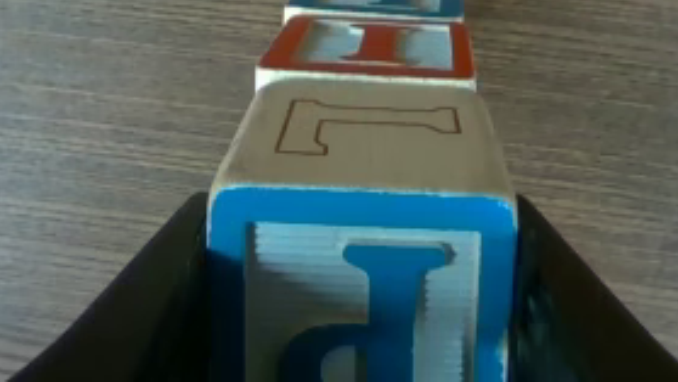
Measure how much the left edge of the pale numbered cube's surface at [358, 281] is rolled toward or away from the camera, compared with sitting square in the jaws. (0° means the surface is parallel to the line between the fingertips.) 5 deg away from the camera
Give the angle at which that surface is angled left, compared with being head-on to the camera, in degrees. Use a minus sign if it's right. 7
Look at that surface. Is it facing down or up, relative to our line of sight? down
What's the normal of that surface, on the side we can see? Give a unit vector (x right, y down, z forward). (-0.12, 0.44, -0.89)
